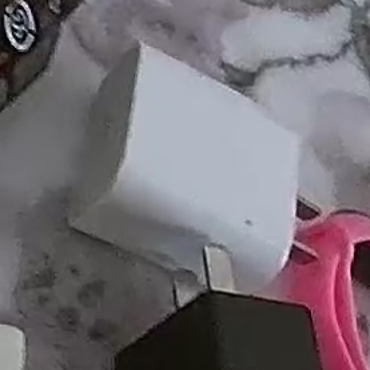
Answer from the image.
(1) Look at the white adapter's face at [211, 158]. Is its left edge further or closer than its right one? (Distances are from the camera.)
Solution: closer
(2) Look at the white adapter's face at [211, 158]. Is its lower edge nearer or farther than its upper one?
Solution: nearer
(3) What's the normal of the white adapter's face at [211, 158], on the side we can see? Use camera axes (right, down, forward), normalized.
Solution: [0.53, -0.41, -0.74]
